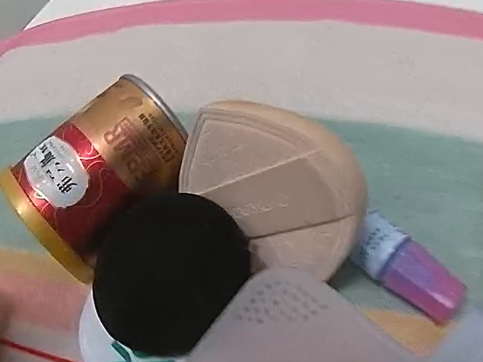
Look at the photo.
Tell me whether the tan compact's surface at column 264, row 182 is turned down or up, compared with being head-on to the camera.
down

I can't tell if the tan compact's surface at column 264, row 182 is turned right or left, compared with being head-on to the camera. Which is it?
left

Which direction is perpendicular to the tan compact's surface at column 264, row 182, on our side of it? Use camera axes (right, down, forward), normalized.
x=-0.55, y=0.27, z=-0.79

